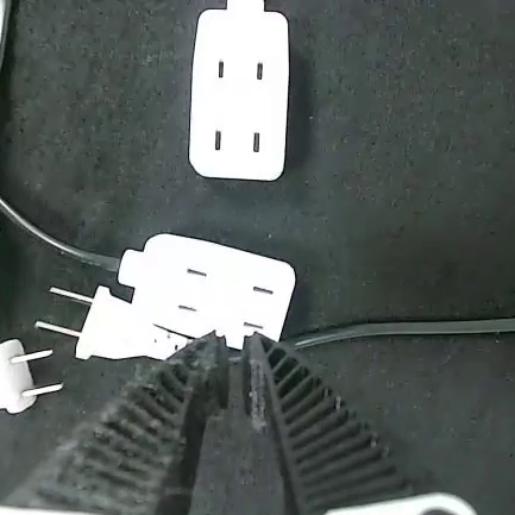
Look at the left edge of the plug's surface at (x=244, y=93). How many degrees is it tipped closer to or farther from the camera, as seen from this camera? 8° farther.
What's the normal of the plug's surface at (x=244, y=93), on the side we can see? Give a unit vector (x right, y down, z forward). [-0.11, 0.02, -0.99]
